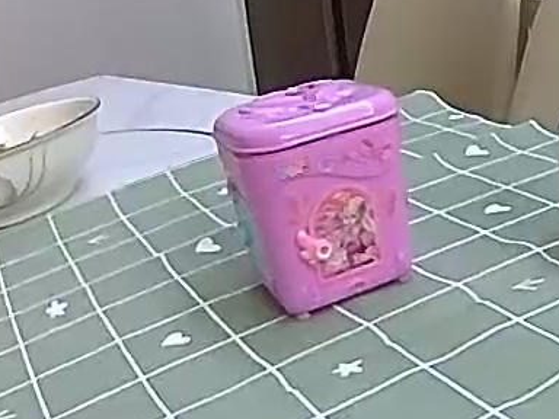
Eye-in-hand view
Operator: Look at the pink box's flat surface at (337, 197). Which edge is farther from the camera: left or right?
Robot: right
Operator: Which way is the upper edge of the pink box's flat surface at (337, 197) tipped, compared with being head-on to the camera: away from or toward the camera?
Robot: toward
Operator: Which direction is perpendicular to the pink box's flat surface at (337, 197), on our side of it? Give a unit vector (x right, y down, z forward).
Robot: x=0.32, y=0.29, z=-0.90
